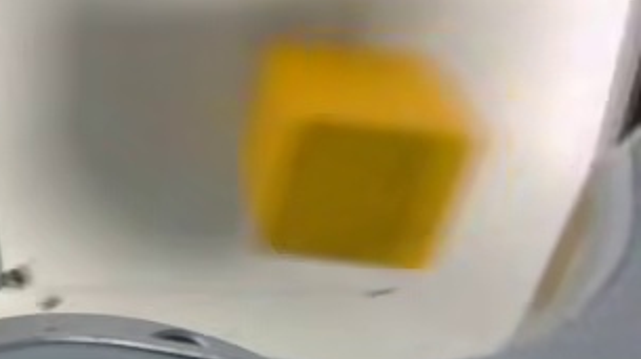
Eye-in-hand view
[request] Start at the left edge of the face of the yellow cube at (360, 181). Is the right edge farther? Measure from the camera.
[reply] Yep
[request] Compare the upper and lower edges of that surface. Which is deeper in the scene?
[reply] Lower
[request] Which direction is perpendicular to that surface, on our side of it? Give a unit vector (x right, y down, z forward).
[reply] [0.17, 0.54, -0.83]
